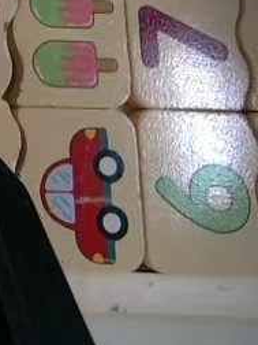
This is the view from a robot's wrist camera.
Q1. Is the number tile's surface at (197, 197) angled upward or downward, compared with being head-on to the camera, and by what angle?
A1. 3° downward

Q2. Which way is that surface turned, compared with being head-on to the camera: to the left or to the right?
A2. To the right

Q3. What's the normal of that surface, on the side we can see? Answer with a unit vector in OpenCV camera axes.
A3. (0.51, 0.03, -0.86)

